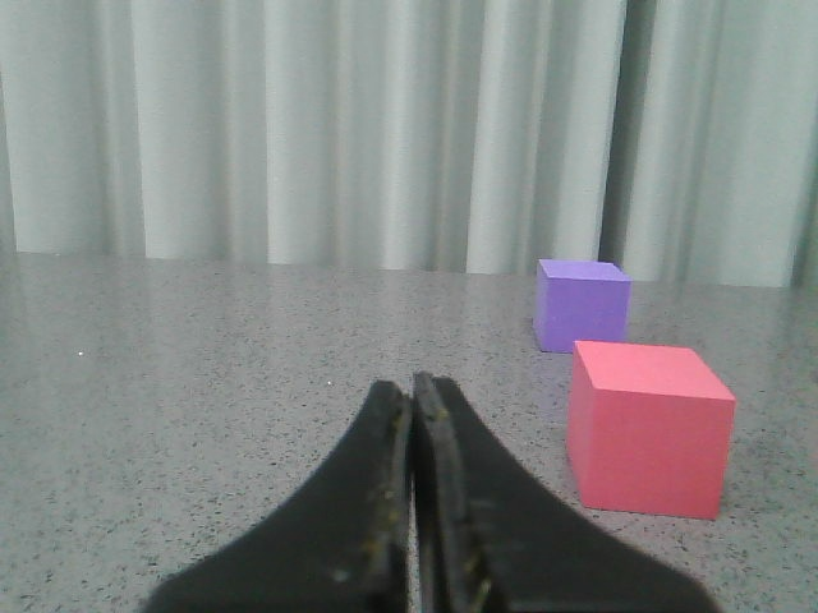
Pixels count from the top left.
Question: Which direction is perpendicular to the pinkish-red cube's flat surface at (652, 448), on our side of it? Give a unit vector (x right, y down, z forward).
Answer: x=-0.14, y=0.31, z=-0.94

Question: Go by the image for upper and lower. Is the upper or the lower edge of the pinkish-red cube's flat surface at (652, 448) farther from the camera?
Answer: Lower.

